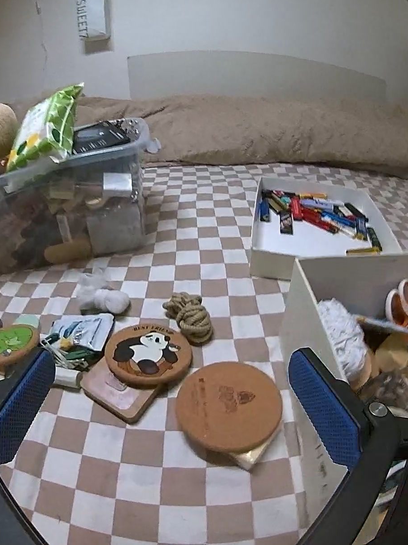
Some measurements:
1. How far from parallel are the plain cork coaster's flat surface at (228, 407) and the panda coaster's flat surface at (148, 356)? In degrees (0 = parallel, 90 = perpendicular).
13 degrees
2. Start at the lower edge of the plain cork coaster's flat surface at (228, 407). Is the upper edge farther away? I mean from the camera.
yes
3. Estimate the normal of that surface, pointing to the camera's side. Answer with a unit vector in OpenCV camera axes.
(-0.02, -0.82, -0.57)
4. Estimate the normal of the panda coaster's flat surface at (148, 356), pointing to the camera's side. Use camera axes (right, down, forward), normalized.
(0.11, -0.90, -0.42)
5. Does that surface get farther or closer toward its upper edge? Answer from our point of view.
farther
